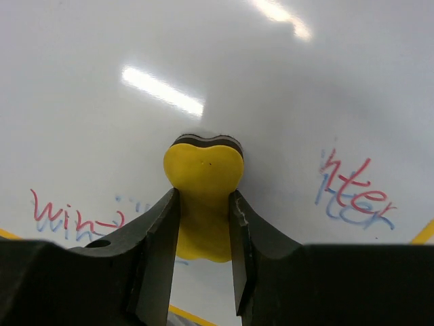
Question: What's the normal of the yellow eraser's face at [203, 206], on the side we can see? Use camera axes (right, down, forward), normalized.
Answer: (-0.06, 0.41, -0.91)

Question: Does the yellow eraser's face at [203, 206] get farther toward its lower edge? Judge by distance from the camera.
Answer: Yes.

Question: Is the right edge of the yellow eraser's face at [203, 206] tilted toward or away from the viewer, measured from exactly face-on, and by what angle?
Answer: 8 degrees toward the viewer.

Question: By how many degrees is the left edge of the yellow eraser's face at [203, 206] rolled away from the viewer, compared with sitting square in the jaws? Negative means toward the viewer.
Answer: 3

